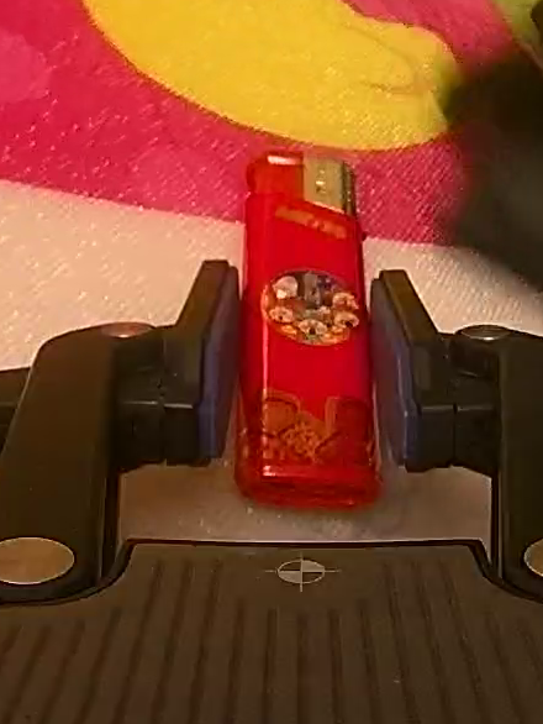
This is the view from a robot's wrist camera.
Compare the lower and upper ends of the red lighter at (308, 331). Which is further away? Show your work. Ends: lower (311, 508); upper (306, 153)
Axis, upper to lower (right, down, forward): [-0.02, 0.83, -0.55]
Result: upper
